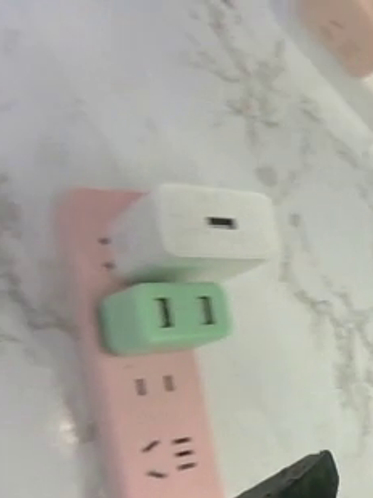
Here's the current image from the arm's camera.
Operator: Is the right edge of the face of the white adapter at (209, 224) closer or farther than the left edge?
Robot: farther
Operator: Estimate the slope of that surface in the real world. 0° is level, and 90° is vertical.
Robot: 1°
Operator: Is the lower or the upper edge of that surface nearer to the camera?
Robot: the lower edge
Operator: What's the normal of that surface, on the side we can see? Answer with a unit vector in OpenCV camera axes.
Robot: x=0.41, y=-0.27, z=-0.87
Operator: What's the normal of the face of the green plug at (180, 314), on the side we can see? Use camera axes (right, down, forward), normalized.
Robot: x=0.39, y=-0.21, z=-0.90
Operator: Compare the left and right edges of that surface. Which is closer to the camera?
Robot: the left edge
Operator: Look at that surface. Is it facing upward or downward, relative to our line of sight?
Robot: upward
